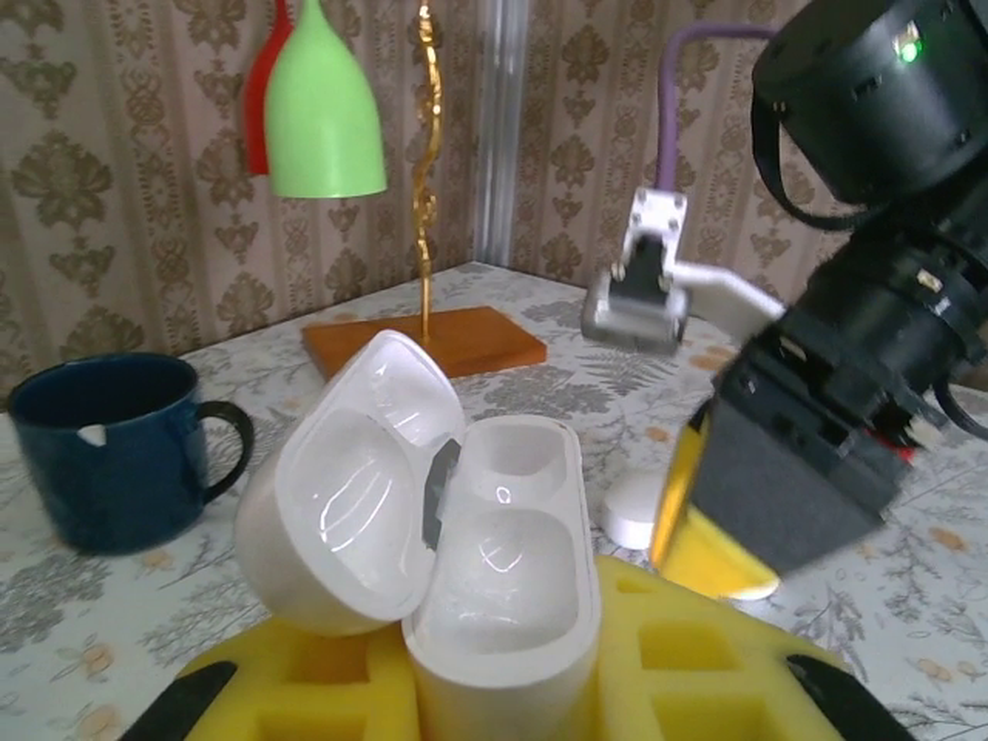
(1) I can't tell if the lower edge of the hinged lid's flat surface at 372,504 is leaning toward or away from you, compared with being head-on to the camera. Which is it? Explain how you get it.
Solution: Normal (right, down, forward): [0.77, -0.55, -0.31]
Result: Toward.
